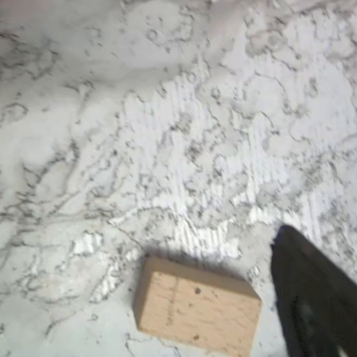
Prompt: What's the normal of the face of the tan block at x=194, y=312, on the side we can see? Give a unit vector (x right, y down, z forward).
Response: (0.28, 0.32, -0.90)

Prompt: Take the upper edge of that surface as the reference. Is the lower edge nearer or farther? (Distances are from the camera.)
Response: Farther

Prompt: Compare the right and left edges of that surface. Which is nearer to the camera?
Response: Left

